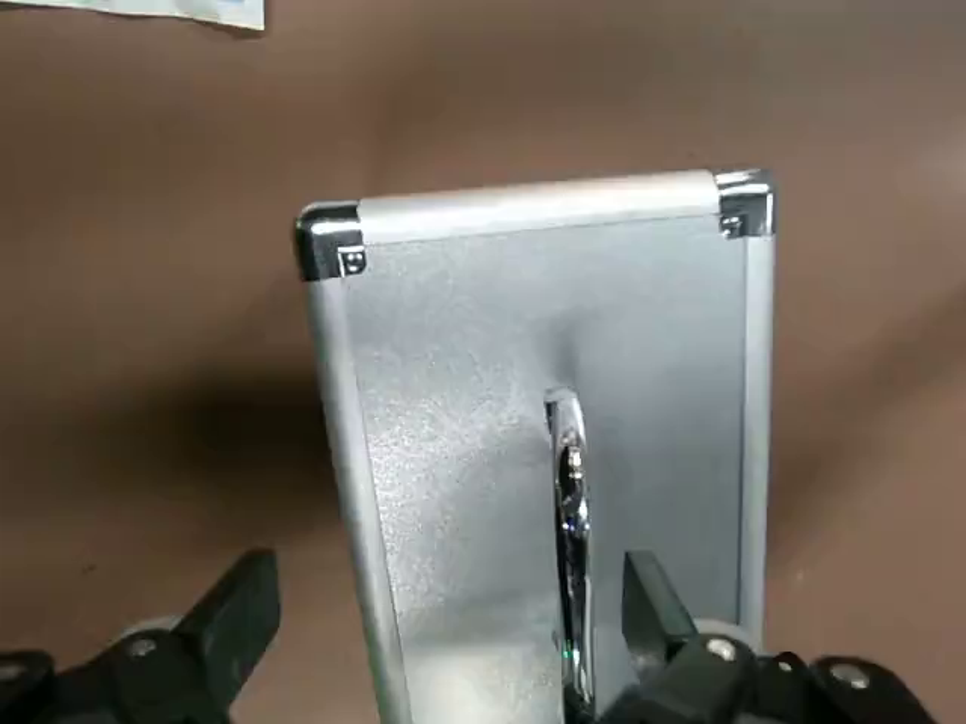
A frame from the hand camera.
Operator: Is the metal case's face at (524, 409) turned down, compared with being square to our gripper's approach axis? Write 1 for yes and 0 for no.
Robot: 1
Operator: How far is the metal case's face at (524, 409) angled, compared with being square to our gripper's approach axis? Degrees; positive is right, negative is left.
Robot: 6
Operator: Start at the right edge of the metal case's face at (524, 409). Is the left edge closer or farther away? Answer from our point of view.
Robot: closer
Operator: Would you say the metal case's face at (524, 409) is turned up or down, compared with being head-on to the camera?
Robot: down
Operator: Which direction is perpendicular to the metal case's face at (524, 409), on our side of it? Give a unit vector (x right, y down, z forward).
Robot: [0.08, 0.26, -0.96]
